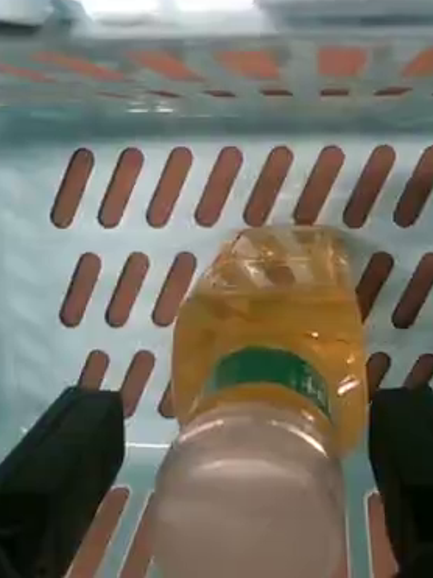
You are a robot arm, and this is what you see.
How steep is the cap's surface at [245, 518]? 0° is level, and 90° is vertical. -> 8 degrees
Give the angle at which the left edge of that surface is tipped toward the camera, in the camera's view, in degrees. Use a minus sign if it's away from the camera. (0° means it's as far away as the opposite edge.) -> -7
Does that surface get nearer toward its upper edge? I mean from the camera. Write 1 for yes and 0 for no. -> 1
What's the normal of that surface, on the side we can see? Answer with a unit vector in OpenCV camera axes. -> [-0.16, 0.16, -0.97]
